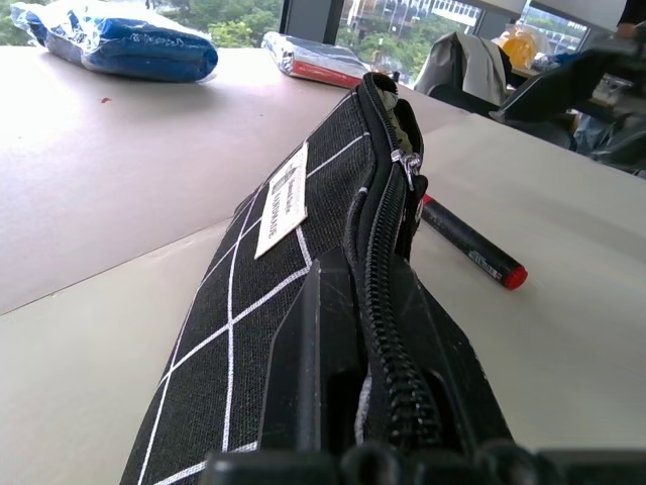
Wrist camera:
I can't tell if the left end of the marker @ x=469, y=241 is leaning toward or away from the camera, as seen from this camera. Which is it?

away

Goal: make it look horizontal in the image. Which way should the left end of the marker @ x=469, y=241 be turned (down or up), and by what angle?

turn it down by 39°

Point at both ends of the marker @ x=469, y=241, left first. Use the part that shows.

x=420, y=201 and x=522, y=284

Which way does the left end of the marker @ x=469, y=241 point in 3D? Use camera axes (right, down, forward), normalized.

x=-0.48, y=-0.58, z=0.66

